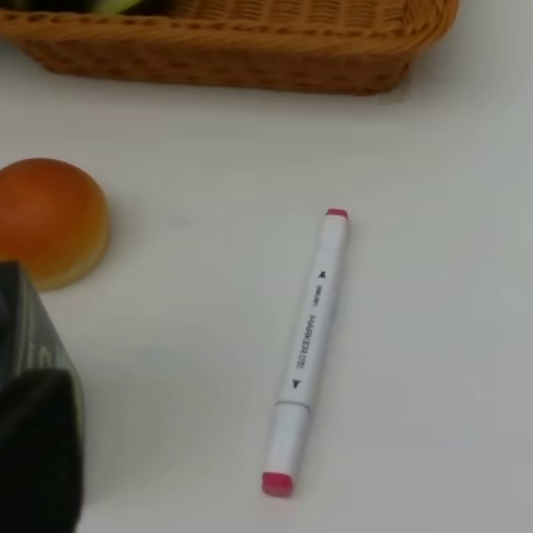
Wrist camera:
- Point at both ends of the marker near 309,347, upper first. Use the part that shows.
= 340,209 and 274,496
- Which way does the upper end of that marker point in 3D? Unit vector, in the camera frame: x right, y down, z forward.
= [0.22, -0.77, 0.60]
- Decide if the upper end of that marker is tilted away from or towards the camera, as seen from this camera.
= away
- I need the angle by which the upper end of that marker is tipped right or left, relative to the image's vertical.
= 13 degrees right
